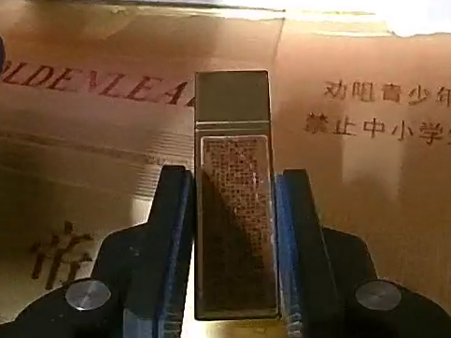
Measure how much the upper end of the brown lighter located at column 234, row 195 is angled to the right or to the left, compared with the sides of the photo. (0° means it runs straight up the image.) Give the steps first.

Ends: upper column 230, row 71; lower column 238, row 319
Result: 2° to the left

